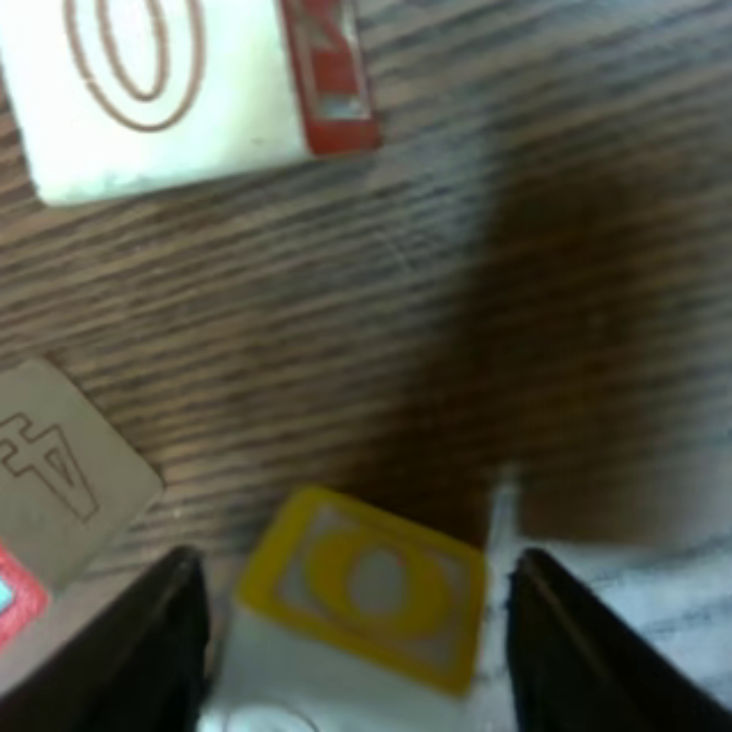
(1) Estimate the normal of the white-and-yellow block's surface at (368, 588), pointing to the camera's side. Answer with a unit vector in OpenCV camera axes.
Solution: x=0.21, y=-0.87, z=-0.45
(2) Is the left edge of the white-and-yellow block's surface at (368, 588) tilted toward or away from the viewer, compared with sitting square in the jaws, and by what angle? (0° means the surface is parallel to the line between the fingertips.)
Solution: 12° toward
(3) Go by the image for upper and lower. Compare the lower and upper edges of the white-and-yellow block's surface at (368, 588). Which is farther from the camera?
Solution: upper
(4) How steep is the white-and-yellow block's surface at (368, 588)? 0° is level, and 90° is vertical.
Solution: 85°
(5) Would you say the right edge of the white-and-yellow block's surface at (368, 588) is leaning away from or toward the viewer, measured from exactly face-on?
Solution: away
